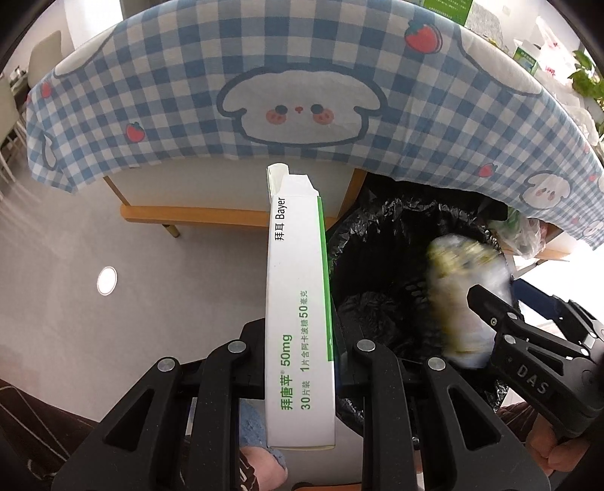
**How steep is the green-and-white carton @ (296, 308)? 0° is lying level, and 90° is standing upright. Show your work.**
Ends: lower (300, 450); upper (293, 163)
Axis, upper to lower (right, down, forward): [0.03, 0.86, -0.51]
Up: [0.07, -0.42, -0.90]
Result: 6°

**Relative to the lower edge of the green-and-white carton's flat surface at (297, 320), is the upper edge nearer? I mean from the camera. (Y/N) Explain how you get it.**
Normal (right, down, forward): [0.02, -0.51, -0.86]
Result: N

